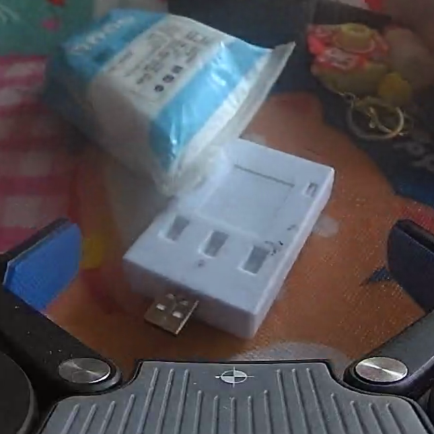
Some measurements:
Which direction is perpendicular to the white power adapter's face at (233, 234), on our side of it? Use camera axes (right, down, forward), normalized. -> (0.00, -0.68, -0.73)
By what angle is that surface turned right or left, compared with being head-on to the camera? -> 2° right
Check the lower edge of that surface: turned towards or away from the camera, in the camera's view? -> towards the camera
